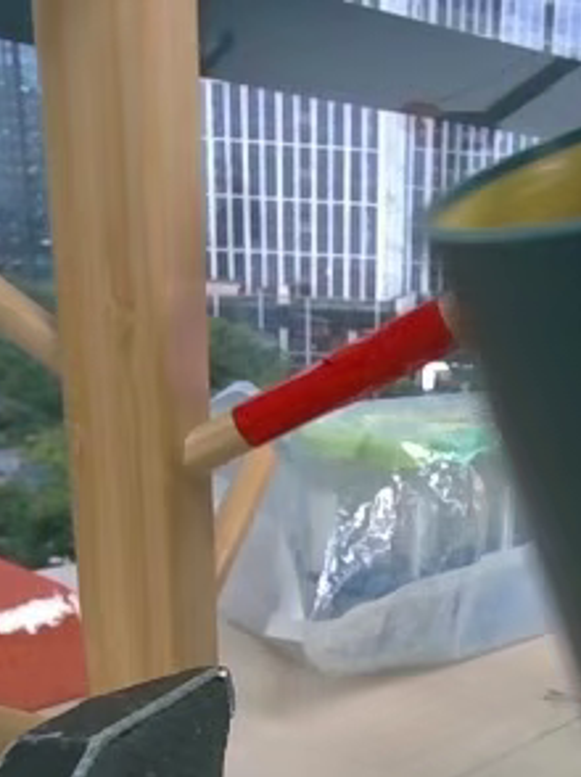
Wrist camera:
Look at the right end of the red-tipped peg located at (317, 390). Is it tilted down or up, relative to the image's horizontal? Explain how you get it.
Ends: right (449, 322); left (183, 459)
Result: Up.
